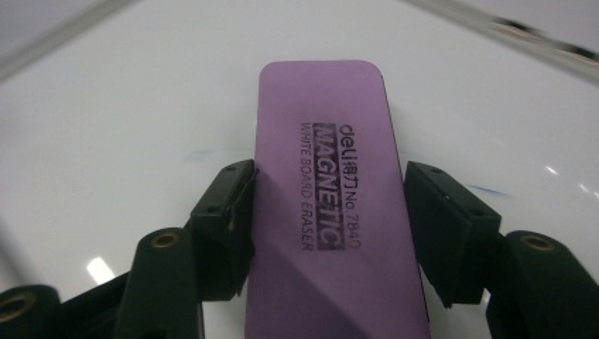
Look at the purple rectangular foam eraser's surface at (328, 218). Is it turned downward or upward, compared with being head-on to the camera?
Up

